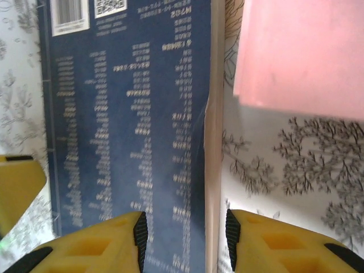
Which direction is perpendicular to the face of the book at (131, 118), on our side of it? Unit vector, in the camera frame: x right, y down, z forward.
[-0.46, 0.11, -0.88]

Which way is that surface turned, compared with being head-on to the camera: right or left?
Left.

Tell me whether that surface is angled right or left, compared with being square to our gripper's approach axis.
Left.

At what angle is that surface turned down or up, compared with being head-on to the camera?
3° down.

